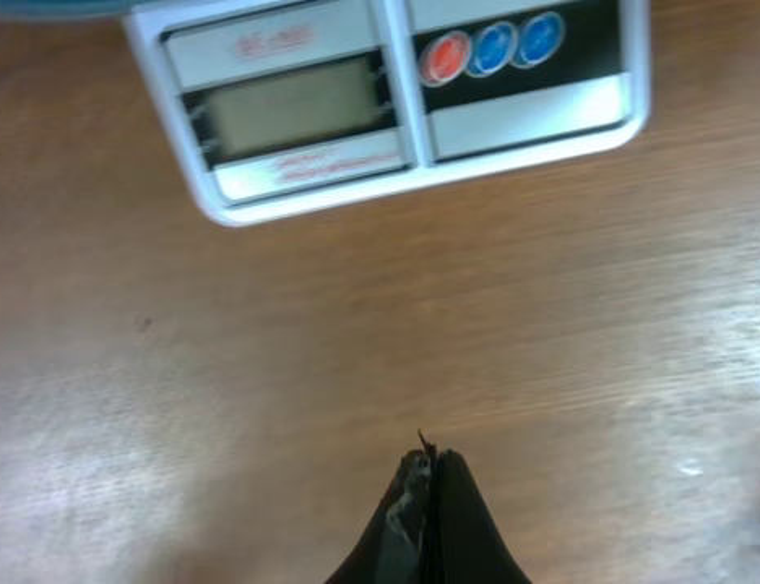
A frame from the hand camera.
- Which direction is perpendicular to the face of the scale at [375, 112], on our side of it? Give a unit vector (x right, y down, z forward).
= (-0.05, 0.43, -0.90)
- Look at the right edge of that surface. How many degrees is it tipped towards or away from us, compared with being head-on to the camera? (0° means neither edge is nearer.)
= 4 deg towards
